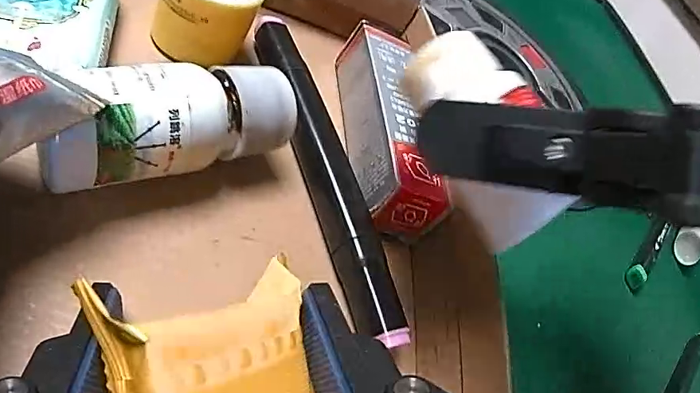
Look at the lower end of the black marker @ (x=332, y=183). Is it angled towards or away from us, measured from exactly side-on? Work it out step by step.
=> Ends: lower (x=382, y=350); upper (x=273, y=17)
Axis, upper to lower (right, down, forward): (0.30, 0.87, -0.40)
Result: towards
